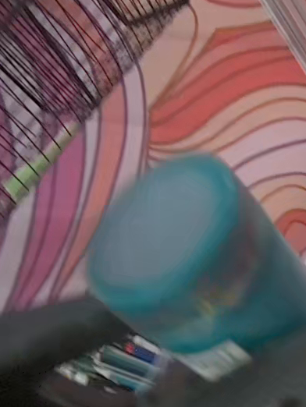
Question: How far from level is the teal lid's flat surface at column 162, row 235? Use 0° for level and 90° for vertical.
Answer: 15 deg

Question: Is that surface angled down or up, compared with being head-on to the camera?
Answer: Up

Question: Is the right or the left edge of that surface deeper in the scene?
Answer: Left

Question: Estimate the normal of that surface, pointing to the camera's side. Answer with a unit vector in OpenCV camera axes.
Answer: (-0.62, -0.59, -0.51)

